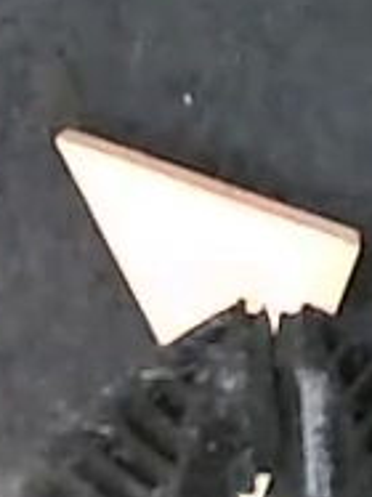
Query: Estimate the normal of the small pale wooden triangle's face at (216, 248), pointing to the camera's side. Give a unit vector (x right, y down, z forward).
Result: x=-0.15, y=0.35, z=-0.92
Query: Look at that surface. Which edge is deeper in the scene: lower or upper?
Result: Lower
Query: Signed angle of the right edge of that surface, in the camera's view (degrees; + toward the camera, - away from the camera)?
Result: 8
